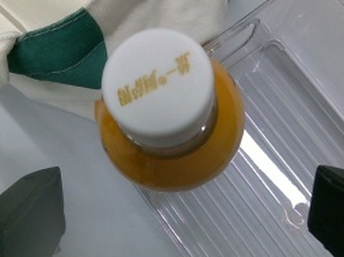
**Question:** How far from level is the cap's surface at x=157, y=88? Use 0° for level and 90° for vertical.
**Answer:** 1°

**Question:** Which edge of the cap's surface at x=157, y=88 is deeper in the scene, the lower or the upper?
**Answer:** Upper

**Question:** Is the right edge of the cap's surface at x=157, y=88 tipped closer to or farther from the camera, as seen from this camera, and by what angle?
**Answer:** 8° closer

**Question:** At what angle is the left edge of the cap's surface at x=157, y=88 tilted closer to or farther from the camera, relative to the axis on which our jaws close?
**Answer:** 8° farther

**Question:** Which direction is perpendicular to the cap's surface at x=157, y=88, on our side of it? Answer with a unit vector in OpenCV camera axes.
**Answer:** (-0.08, -0.18, -0.98)

